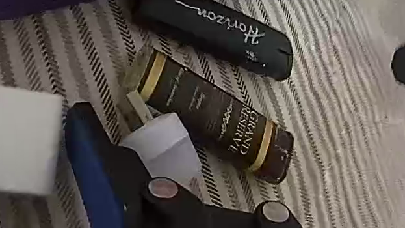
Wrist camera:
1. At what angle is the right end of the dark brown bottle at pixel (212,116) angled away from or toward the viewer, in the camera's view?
25° away from the viewer
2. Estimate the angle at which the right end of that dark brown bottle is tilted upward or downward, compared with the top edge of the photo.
35° downward
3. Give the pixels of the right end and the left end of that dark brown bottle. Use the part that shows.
(289,171) and (132,62)
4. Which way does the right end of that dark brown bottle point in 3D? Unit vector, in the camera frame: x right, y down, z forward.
[0.77, 0.52, 0.38]
